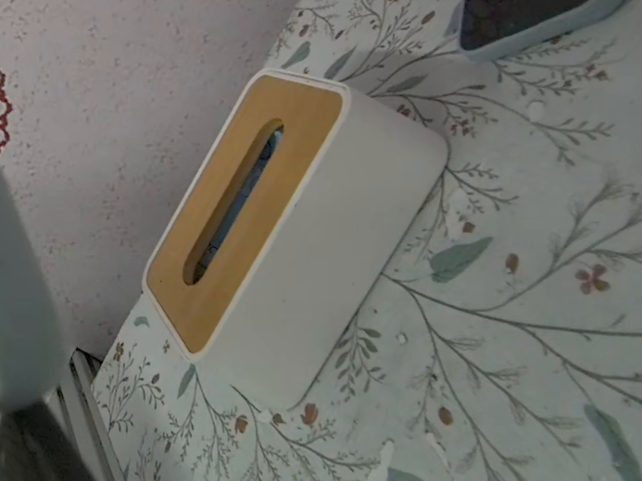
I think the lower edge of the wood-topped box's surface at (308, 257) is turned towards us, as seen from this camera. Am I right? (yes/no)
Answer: no
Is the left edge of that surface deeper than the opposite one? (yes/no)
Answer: no
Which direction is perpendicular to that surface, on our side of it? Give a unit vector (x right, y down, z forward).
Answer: x=0.45, y=0.31, z=-0.84
